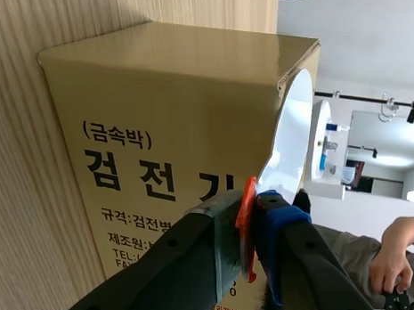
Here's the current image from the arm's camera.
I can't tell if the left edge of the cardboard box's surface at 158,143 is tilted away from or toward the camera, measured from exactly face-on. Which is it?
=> Away from the camera
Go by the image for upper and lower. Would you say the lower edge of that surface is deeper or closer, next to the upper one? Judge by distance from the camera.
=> Deeper
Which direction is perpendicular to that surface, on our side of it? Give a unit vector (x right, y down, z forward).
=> [-0.41, 0.43, -0.80]
